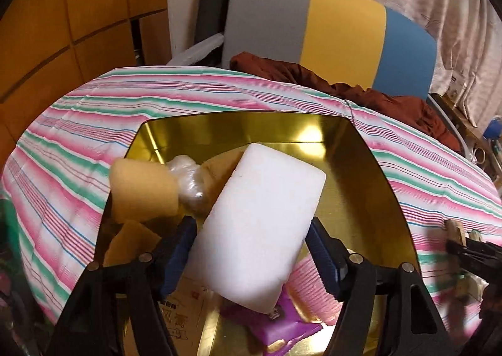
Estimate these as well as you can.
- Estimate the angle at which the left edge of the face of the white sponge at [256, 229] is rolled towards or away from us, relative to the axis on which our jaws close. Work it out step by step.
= Normal (right, down, forward): (0.05, -0.47, -0.88)
Line between the fingertips: (1.00, 0.01, 0.02)
Result: towards us by 2 degrees
